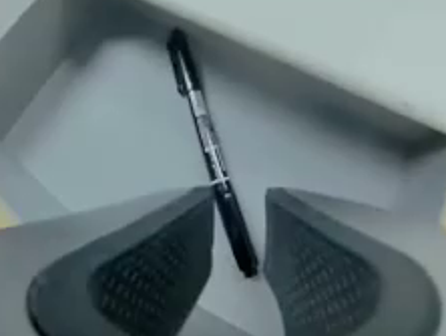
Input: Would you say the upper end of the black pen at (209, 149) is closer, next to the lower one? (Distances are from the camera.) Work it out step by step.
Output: Ends: upper (174, 29); lower (253, 275)
Axis, lower to upper (right, down, forward): [-0.32, -0.94, 0.09]
Result: No.
